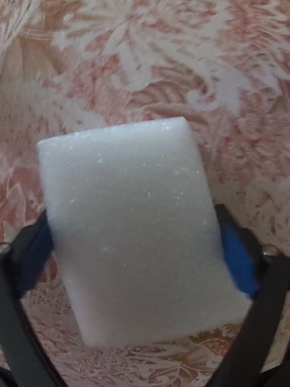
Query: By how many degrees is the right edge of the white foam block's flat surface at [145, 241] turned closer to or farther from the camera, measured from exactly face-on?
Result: 4° farther.
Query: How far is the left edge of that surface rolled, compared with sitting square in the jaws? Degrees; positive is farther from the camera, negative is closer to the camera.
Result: -2
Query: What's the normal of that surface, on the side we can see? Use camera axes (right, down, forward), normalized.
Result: [0.07, -0.03, -1.00]
